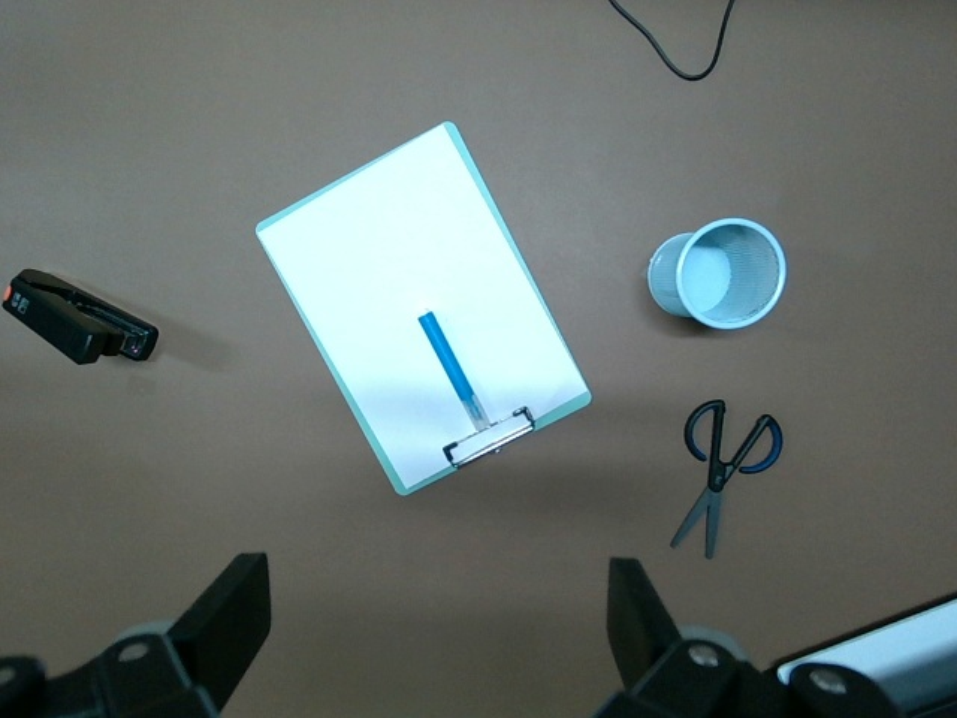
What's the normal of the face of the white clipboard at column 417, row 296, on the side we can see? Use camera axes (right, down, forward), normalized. x=-0.03, y=0.09, z=-0.99
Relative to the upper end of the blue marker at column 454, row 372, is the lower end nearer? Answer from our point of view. No
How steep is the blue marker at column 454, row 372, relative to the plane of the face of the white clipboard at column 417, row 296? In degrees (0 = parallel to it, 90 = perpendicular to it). 5 degrees
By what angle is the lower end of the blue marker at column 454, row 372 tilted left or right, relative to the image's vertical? Right by 28 degrees
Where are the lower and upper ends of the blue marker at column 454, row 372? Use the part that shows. column 484, row 429 and column 424, row 314
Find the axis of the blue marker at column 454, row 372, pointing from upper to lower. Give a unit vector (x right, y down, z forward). x=0.45, y=0.88, z=0.15
